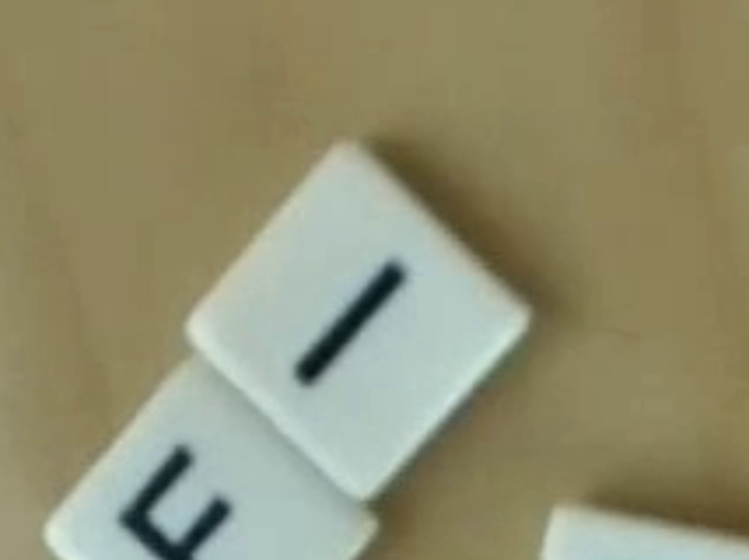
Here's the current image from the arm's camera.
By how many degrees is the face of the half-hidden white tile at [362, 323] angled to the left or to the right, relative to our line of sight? 11 degrees left.
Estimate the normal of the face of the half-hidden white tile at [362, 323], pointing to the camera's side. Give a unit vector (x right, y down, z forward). x=-0.18, y=0.02, z=-0.98
